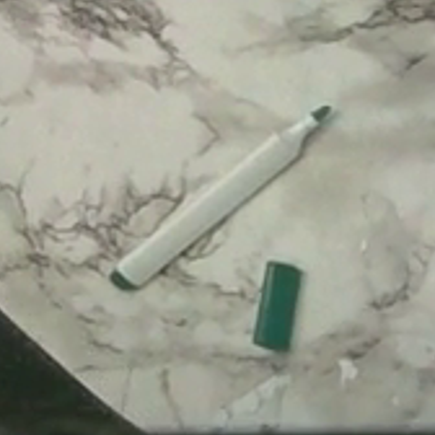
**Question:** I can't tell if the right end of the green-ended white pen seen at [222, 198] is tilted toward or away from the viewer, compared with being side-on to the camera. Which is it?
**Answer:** Toward

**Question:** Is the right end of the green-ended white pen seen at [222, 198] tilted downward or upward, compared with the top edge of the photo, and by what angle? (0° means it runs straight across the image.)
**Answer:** 39° up

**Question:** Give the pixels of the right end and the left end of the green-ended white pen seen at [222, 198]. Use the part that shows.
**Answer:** [331, 109] and [115, 284]

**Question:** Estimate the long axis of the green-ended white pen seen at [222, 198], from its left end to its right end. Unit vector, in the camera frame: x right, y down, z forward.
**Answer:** (0.72, -0.59, -0.37)

